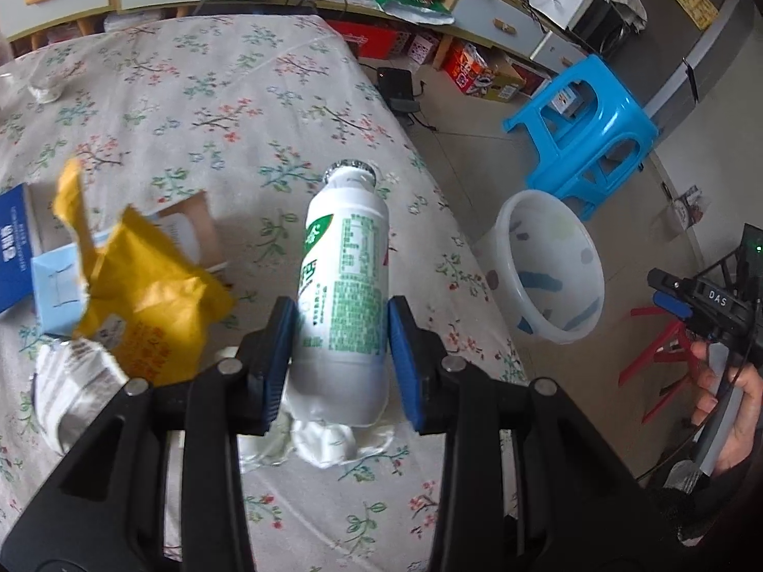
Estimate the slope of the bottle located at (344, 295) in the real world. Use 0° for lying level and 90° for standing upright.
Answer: 5 degrees
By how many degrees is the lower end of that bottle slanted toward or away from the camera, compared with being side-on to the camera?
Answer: toward the camera by 28 degrees
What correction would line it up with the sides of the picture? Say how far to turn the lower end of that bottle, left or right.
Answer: turn it right by 2 degrees
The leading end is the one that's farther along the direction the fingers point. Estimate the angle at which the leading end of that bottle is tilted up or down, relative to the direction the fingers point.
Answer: up by 39 degrees
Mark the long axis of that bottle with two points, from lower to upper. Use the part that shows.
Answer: (338, 426) and (348, 162)
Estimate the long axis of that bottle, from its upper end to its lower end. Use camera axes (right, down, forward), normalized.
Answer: x=0.02, y=0.91, z=-0.42
